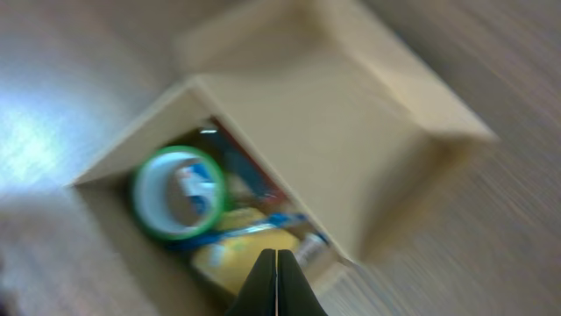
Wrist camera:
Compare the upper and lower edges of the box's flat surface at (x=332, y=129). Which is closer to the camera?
Lower
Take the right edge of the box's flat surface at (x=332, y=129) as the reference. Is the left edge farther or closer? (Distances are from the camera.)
Closer
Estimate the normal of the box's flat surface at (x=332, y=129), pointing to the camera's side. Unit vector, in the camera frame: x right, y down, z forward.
[0.16, -0.24, -0.96]
